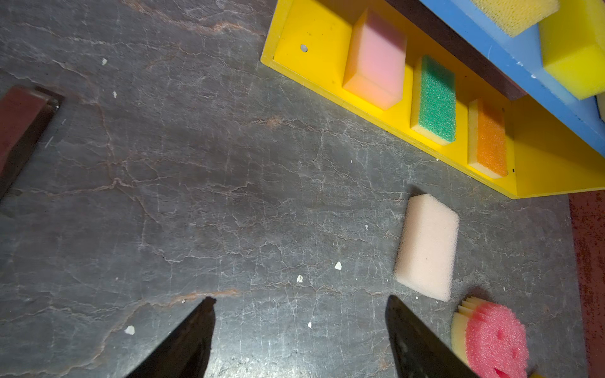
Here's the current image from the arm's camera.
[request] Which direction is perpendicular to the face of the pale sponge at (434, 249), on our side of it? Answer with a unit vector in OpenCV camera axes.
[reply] [0.35, -0.18, -0.92]
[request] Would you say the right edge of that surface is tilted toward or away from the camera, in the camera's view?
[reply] Away from the camera
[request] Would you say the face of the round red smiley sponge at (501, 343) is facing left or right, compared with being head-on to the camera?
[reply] Right
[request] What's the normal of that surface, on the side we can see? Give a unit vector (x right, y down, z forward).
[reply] [0.37, -0.18, -0.91]
